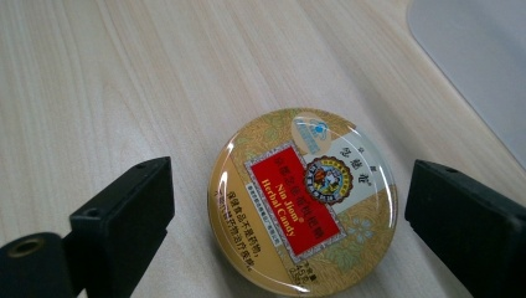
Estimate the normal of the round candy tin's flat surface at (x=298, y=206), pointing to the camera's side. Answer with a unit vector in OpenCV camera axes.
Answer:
(-0.04, -0.30, -0.95)
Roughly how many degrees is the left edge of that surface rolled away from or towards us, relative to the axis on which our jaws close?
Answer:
away by 3 deg
